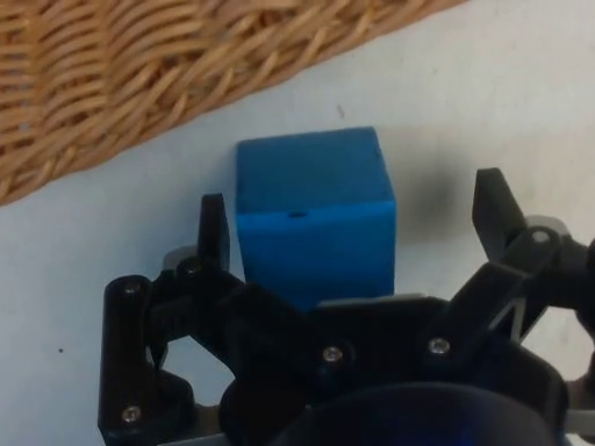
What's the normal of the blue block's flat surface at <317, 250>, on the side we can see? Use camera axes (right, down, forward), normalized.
(0.03, 0.57, -0.82)
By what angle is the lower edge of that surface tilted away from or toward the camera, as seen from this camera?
37 degrees away from the camera
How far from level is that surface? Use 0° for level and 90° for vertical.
1 degree
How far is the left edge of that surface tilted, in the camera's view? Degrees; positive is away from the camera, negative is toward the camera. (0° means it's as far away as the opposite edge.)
-4
